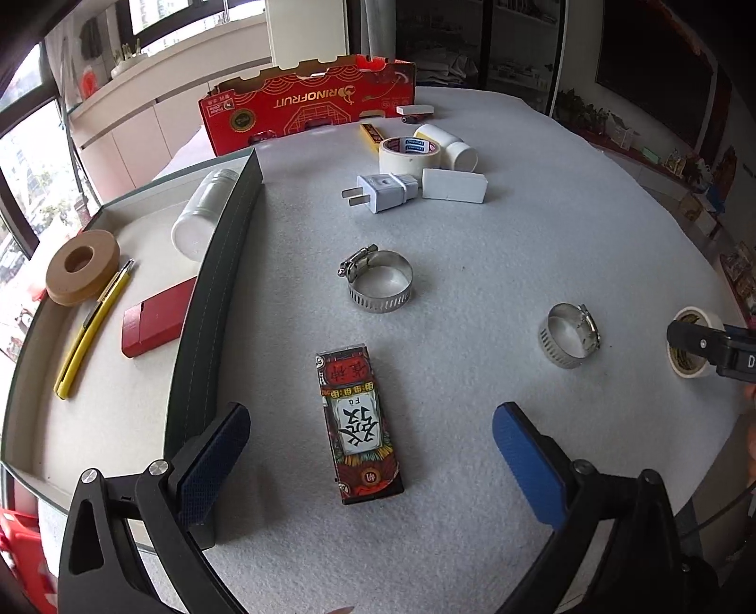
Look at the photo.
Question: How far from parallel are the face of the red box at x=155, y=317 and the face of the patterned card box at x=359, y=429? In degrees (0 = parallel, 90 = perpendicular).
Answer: 4°

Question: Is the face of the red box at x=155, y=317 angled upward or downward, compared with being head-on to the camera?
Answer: Upward

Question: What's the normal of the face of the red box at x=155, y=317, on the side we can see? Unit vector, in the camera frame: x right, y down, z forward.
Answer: (0.05, -0.58, -0.81)

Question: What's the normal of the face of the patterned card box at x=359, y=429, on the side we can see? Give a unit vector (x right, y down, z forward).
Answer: (-0.01, -0.60, -0.80)

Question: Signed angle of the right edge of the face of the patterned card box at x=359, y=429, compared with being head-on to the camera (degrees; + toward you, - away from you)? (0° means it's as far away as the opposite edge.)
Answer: 4

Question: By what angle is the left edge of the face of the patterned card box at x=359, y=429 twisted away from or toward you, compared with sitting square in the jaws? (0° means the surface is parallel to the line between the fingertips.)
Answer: Away from me by 2°

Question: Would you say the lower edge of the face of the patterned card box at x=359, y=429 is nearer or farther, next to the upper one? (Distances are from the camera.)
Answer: Nearer

